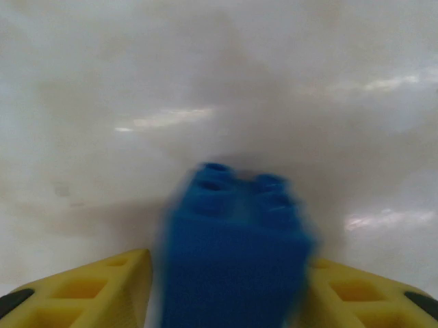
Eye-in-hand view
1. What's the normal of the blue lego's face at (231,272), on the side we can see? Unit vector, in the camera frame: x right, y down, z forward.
x=-0.08, y=0.29, z=-0.95
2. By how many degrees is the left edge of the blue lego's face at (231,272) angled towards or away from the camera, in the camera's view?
away by 3°
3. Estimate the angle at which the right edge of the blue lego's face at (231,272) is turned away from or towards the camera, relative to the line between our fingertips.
towards by 5°
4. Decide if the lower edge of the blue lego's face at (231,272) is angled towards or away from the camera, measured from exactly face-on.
away
